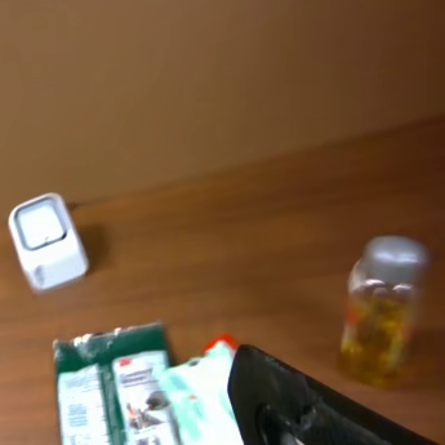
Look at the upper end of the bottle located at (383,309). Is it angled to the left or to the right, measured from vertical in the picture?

To the right

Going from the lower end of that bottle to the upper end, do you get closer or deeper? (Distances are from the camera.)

Closer

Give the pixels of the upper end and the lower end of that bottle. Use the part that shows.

(396,235) and (369,384)

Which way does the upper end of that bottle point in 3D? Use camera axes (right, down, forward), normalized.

x=-0.06, y=-0.79, z=-0.60

